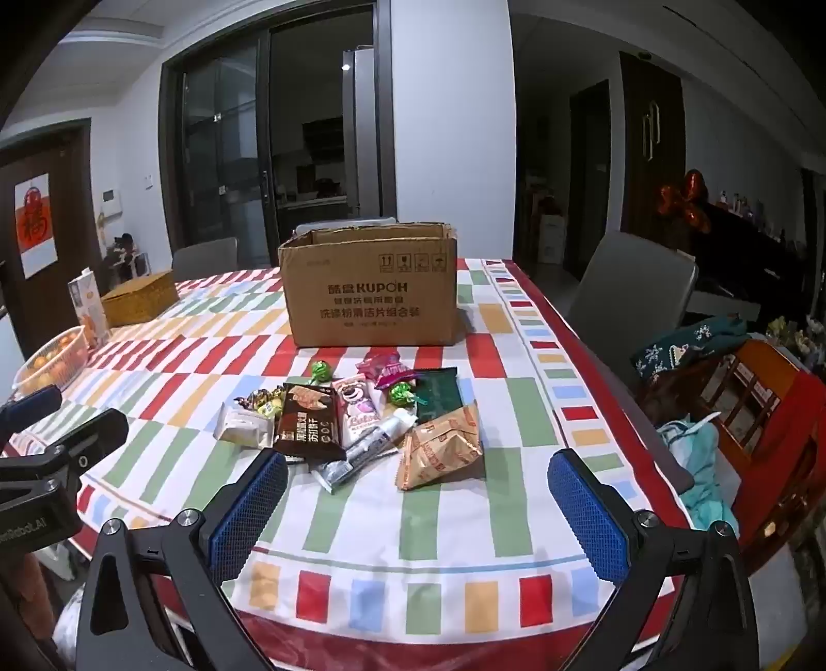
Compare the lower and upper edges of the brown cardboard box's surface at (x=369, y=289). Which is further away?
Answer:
Lower.
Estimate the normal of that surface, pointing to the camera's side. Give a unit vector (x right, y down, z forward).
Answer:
[-0.03, 0.49, -0.87]
